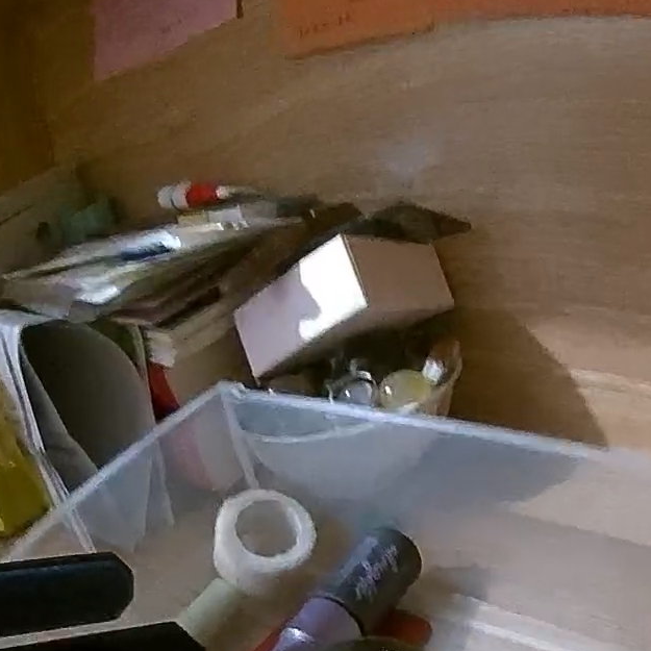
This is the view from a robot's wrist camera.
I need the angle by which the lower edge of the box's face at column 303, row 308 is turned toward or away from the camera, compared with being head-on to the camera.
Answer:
5° away from the camera.
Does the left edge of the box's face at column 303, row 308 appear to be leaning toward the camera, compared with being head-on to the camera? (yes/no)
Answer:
No.
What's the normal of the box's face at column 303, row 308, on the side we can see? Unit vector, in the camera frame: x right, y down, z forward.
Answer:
[-0.62, 0.09, -0.78]
